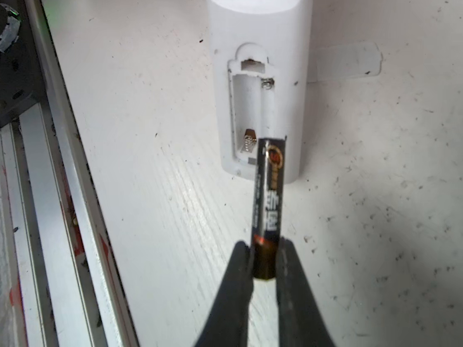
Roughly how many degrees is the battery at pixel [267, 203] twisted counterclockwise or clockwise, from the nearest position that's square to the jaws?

5 degrees clockwise

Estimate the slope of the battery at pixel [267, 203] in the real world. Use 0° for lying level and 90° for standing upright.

10 degrees

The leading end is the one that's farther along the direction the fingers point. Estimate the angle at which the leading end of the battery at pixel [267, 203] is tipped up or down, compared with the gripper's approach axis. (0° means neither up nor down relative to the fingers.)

51 degrees up

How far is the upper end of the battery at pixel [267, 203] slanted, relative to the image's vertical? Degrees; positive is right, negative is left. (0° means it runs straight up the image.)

3

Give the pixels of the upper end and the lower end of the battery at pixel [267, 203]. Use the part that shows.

[271, 138] and [262, 279]

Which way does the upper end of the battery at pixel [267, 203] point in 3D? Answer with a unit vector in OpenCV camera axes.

[0.08, -1.00, -0.04]

